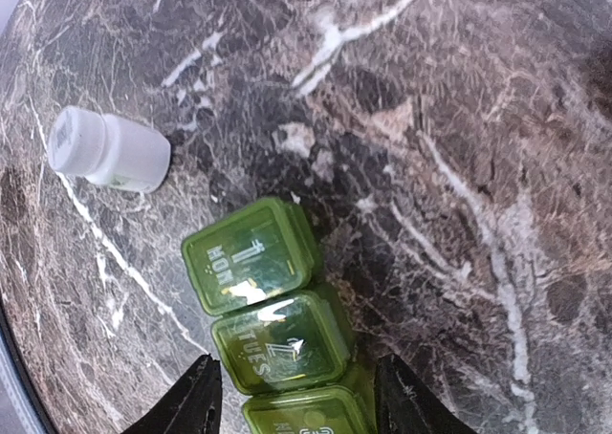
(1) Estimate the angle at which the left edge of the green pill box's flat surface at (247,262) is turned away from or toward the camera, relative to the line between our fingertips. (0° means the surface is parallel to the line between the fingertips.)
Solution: Away by 21 deg
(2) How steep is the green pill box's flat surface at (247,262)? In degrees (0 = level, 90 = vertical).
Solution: 2 deg
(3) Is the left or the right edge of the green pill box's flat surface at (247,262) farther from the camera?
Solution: Left
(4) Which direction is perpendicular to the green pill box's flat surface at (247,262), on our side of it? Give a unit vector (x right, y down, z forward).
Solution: x=-0.34, y=0.04, z=-0.94
